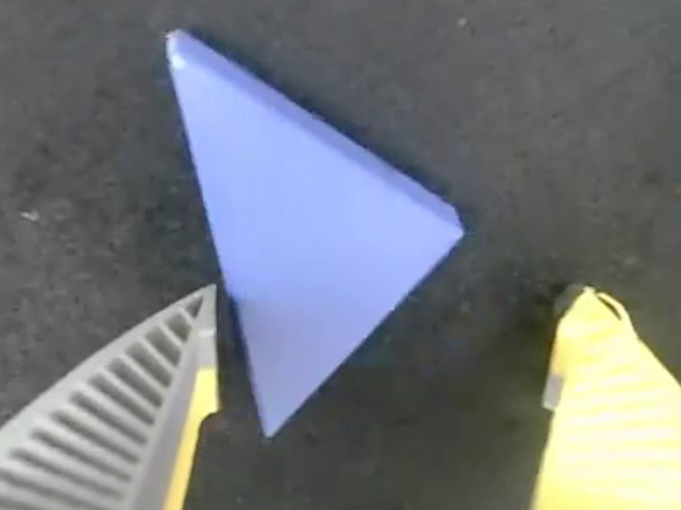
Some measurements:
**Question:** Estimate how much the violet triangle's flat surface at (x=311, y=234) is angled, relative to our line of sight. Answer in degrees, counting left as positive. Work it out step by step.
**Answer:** Normal (right, down, forward): [0.05, 0.56, -0.83]
Result: -1

